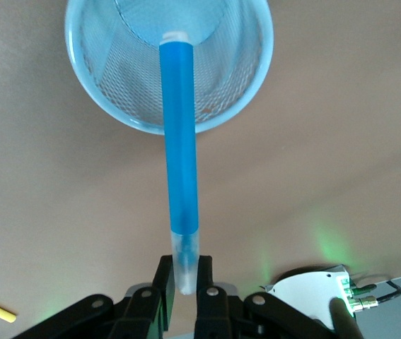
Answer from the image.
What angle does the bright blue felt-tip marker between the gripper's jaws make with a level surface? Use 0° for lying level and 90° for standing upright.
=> 29°
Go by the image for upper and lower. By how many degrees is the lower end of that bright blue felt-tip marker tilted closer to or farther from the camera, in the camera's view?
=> 21° farther
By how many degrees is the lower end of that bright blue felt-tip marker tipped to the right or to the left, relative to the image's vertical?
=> 3° right
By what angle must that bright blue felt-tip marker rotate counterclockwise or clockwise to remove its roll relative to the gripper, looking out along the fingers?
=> Turn it 1° CW
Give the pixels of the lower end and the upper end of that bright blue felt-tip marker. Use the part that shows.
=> [188, 294] and [176, 31]
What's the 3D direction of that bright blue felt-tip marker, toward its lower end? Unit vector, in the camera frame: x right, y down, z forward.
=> (0.02, 0.95, 0.31)
